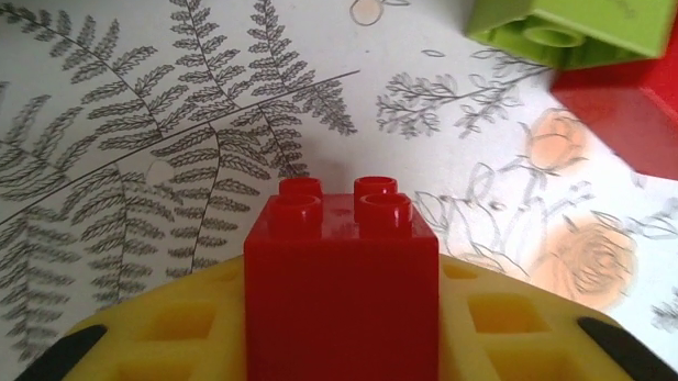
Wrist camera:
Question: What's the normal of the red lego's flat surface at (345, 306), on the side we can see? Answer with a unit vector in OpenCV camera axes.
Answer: x=0.02, y=0.23, z=-0.97

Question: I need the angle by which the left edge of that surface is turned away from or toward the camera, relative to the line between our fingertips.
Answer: Toward the camera by 1°

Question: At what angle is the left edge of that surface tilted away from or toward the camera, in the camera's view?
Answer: Toward the camera by 2°

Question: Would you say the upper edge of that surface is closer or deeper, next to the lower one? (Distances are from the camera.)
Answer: Closer

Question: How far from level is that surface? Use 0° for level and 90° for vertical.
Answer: 7°

